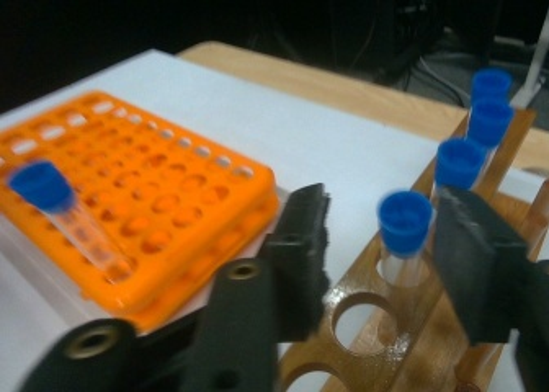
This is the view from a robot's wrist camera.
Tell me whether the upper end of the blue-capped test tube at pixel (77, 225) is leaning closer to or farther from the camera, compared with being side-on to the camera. Closer to the camera.
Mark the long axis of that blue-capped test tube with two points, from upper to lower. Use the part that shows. (24, 166) and (124, 278)
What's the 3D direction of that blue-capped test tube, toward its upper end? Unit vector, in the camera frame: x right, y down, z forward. (-0.14, -0.68, -0.72)
